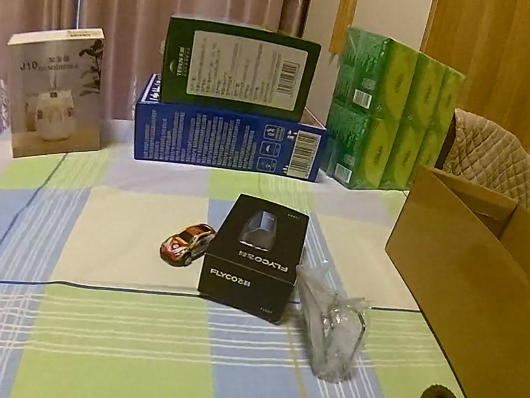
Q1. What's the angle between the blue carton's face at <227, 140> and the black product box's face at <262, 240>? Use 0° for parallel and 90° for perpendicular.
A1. 89°.

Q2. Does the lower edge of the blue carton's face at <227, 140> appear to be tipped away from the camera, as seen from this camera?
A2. Yes.

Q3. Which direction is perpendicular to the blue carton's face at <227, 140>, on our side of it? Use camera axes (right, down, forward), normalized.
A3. (0.16, 0.48, -0.86)

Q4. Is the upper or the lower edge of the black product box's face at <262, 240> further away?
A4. Upper.

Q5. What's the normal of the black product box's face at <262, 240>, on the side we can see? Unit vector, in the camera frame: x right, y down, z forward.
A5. (0.25, -0.86, -0.45)

